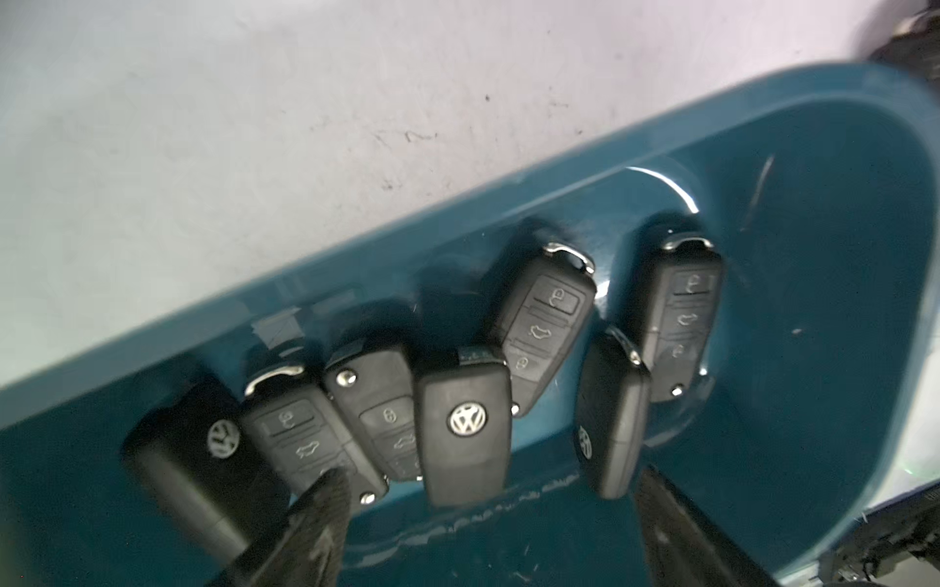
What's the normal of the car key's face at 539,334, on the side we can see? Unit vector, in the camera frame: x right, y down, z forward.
x=0.13, y=0.36, z=-0.92
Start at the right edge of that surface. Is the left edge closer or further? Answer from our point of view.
Closer
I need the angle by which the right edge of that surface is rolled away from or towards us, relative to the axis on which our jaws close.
Away from us by 9 degrees
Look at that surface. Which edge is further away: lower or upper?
The lower edge
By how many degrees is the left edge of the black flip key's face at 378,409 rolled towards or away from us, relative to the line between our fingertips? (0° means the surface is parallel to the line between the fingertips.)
Towards us by 7 degrees
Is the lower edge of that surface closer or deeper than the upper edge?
Deeper
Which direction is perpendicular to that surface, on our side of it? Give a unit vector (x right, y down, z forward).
x=0.09, y=0.38, z=-0.92
